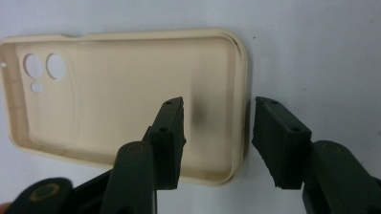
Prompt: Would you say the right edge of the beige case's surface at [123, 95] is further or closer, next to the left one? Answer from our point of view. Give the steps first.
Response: Normal (right, down, forward): [-0.35, 0.19, -0.92]
Result: Closer

